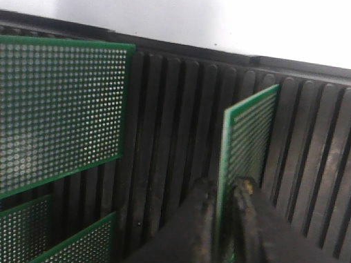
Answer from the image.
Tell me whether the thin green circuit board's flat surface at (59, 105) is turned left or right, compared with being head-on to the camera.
right
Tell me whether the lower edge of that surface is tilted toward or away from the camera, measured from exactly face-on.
away from the camera
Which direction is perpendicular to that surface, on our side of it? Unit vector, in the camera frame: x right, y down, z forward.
(0.83, 0.26, -0.50)
